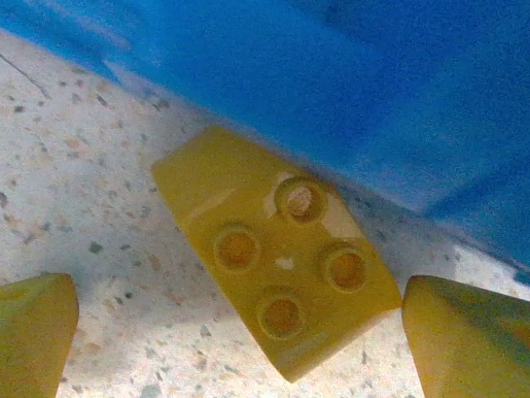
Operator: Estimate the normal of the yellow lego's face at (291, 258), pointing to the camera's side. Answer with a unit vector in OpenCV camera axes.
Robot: (0.10, 0.09, -0.99)
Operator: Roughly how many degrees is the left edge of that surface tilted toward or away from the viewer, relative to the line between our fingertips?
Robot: 2 degrees toward the viewer
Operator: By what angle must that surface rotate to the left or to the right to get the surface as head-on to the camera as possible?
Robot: Turn it 10 degrees to the left
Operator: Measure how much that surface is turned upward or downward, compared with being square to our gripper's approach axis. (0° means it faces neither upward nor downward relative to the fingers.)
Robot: 28 degrees upward
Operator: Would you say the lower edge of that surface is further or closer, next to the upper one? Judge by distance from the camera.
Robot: Further
